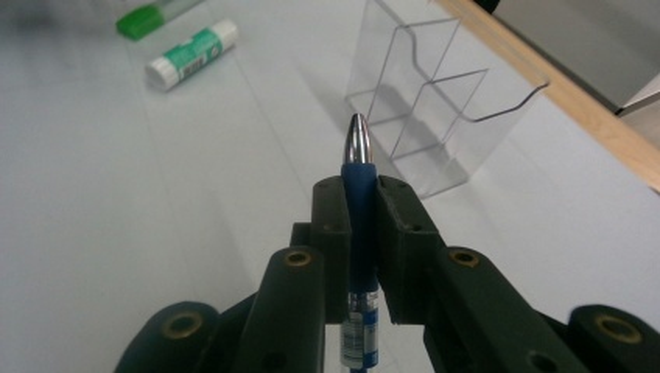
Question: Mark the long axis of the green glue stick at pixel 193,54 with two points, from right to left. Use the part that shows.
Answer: 237,27 and 149,81

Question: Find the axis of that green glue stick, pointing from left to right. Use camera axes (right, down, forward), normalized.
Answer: (0.51, -0.66, 0.55)

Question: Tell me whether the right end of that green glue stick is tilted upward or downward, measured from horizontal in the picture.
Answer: upward

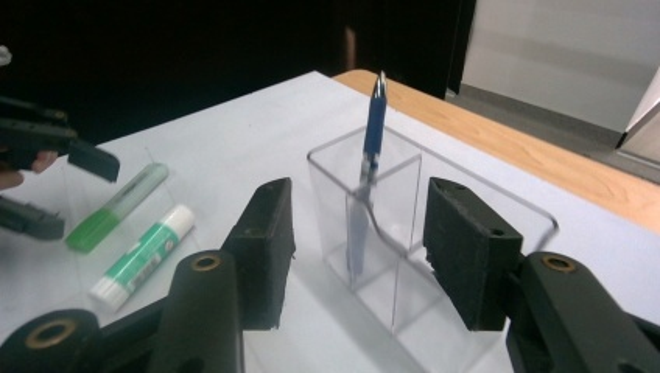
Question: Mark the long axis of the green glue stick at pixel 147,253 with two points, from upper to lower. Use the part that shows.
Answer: 189,210 and 99,303

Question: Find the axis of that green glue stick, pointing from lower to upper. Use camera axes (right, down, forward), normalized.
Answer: (0.36, -0.61, 0.70)

